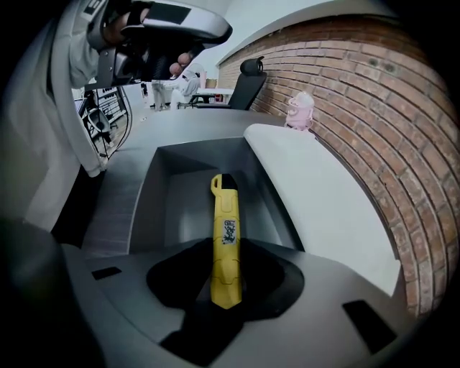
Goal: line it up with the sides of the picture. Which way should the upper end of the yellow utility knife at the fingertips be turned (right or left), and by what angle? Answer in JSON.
{"turn": "none", "degrees": 0}

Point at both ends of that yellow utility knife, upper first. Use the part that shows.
column 226, row 174 and column 225, row 308

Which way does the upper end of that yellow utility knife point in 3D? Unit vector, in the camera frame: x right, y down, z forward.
x=-0.01, y=-0.88, z=0.48

